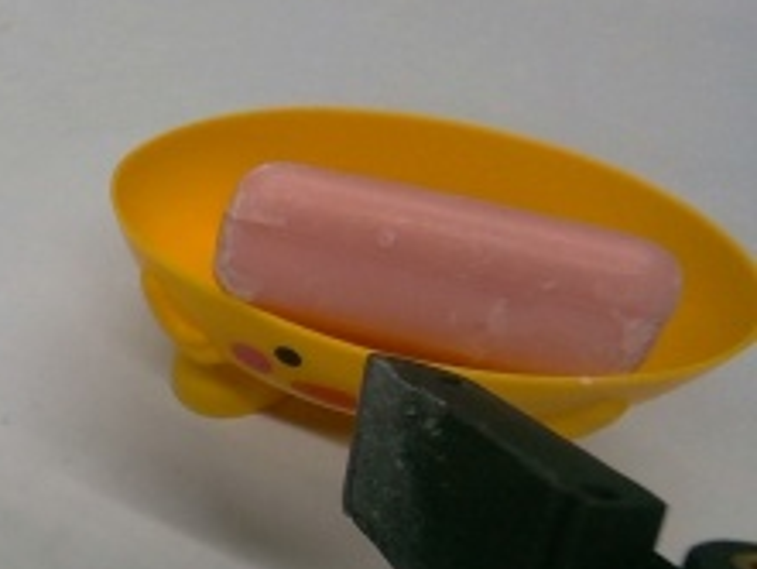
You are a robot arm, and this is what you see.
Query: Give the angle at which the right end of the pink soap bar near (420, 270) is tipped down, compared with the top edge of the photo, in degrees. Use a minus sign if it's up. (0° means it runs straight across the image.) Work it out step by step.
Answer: Ends: right (665, 326); left (223, 226)
Result: 13
